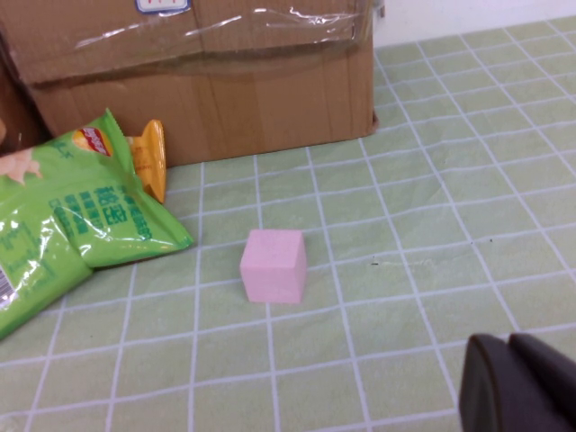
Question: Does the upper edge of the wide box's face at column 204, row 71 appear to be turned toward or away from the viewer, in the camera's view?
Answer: Toward

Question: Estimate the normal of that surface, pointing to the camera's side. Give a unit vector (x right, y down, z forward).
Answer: [0.10, 0.69, -0.72]

